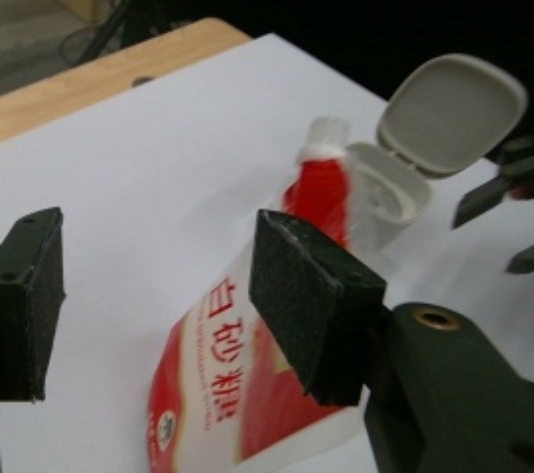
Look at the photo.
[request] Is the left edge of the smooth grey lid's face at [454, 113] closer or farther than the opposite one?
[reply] farther
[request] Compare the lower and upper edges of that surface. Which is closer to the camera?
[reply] the upper edge
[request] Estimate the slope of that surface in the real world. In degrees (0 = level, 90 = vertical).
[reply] 88 degrees
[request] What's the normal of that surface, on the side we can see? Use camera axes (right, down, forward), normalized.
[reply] [-0.59, 0.38, -0.71]
